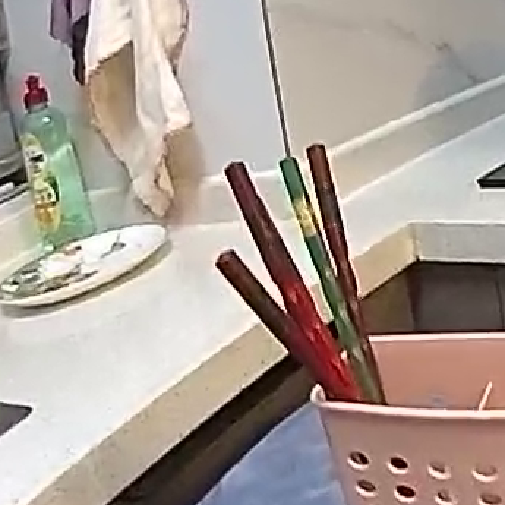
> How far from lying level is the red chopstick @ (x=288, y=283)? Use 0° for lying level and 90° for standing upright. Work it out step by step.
Ends: upper (x=232, y=162); lower (x=348, y=403)
Axis, lower to upper (right, down, forward): [-0.45, -0.89, -0.03]
Up: [-0.24, -0.93, -0.29]
Result: 71 deg.
